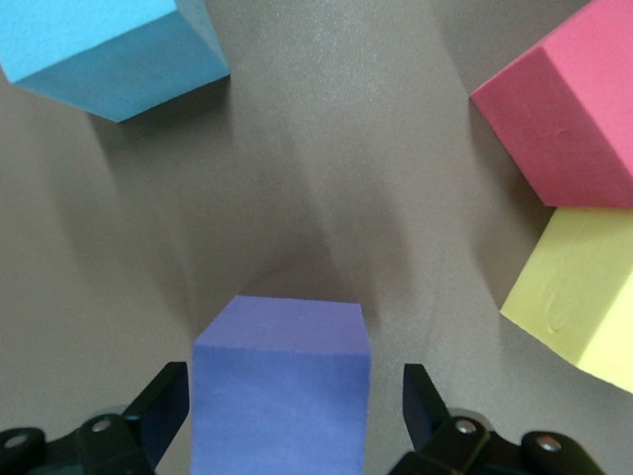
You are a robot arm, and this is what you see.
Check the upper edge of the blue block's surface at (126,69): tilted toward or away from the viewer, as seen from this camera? toward the viewer
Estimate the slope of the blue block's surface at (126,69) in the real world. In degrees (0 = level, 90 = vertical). 88 degrees
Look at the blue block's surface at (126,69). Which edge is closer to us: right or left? the left edge
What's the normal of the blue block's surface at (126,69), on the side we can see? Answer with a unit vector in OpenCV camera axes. x=0.37, y=0.93, z=0.05
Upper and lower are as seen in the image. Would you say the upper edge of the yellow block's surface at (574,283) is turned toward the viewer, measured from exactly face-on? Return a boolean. false
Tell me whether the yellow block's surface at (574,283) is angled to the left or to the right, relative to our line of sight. to the left
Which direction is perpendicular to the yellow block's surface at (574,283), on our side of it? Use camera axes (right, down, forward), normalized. x=-0.91, y=-0.42, z=-0.01
